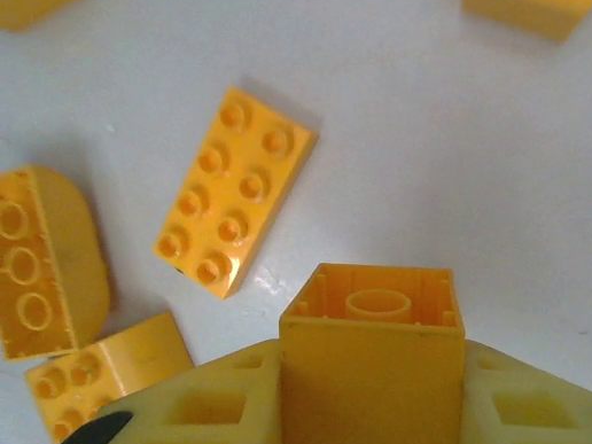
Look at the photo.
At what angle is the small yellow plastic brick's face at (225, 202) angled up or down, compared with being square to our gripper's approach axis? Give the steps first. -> Normal (right, down, forward): [-0.34, 0.13, -0.93]
Fingers: [0.14, -0.48, 0.86]
Result: up by 21 deg
